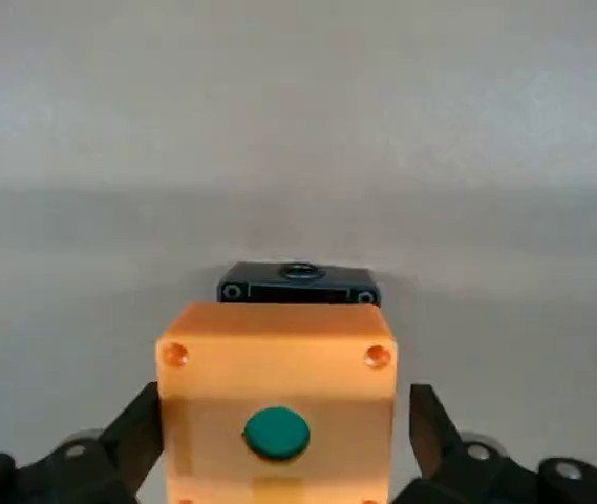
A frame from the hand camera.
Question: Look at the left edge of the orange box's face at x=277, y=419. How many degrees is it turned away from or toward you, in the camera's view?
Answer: 5° away from me

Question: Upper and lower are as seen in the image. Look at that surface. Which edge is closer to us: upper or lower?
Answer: the upper edge

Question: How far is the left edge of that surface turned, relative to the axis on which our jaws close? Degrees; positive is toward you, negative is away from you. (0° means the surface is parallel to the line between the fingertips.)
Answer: 2

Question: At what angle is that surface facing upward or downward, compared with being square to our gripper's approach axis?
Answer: 3° downward

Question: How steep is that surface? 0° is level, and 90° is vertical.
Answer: 2°

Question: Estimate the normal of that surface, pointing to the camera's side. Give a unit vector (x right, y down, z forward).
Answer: [-0.03, 0.16, -0.99]

